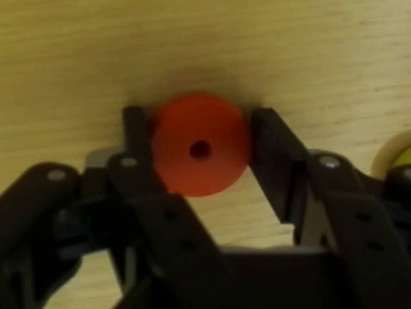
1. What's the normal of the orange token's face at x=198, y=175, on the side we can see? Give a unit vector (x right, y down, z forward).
x=0.25, y=0.37, z=-0.90
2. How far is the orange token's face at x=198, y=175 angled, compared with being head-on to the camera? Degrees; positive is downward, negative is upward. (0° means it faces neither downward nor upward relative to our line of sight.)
24
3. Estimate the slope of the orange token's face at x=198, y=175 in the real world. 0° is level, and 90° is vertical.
6 degrees
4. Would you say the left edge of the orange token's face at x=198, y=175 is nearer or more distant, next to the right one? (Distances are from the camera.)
nearer
